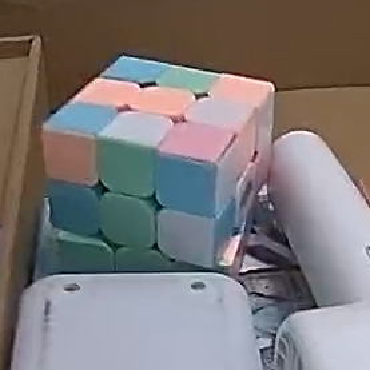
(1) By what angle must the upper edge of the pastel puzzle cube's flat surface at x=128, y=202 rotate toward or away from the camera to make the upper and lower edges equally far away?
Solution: turn it 28° away from the camera
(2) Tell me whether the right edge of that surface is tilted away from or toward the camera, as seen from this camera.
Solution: toward the camera
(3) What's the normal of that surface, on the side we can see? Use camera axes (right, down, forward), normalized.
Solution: x=-0.34, y=0.42, z=-0.84
